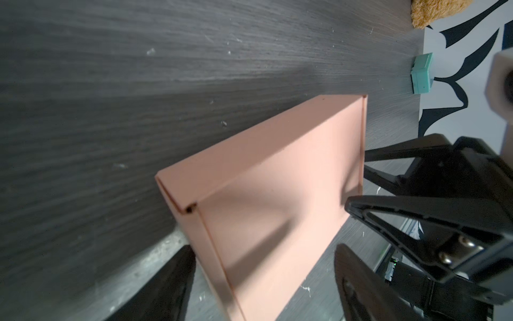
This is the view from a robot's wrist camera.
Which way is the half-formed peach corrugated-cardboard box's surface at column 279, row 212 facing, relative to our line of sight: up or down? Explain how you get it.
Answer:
Normal (right, down, forward): [0.61, 0.22, -0.76]
Result: Down
